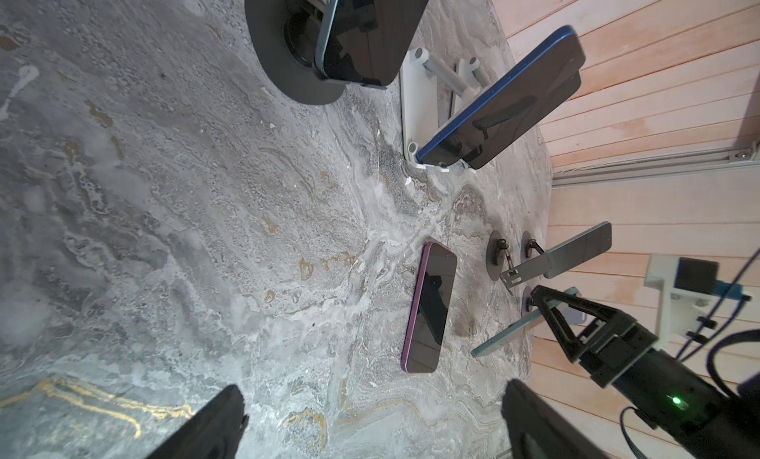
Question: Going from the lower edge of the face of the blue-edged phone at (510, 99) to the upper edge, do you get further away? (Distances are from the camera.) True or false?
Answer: False

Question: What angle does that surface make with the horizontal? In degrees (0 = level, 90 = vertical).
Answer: 65 degrees

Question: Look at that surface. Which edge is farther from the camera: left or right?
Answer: Right

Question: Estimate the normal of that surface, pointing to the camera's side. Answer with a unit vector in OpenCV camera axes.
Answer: (0.35, 0.90, -0.25)

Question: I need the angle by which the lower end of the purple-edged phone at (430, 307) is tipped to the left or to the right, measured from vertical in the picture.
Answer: Left by 11 degrees

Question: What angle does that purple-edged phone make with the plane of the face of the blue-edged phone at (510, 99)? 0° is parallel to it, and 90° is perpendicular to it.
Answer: 56 degrees

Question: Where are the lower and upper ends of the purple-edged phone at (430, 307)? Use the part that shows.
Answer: (417, 375) and (442, 244)

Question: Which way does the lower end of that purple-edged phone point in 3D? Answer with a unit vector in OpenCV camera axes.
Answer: (-0.23, 0.95, -0.21)

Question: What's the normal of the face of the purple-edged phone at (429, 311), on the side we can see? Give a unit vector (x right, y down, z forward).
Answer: (0.70, 0.01, -0.71)

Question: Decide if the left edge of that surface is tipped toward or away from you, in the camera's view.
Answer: Toward

